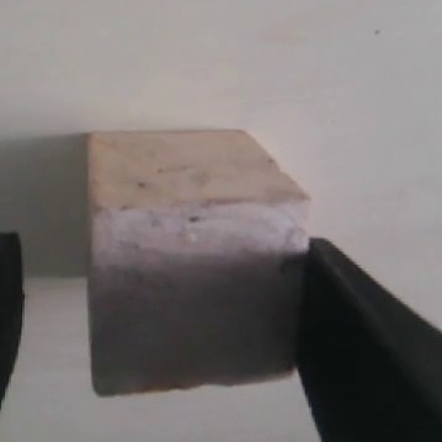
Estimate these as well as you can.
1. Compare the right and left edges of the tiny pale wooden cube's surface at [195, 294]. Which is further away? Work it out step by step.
Normal (right, down, forward): [0.23, 0.40, -0.89]
Result: right
